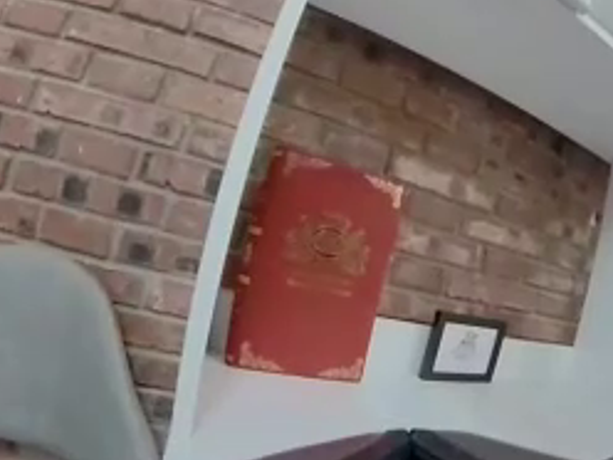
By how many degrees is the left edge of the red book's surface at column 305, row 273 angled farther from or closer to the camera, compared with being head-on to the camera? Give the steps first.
Normal (right, down, forward): [0.16, 0.00, -0.99]
Result: Closer by 9 degrees
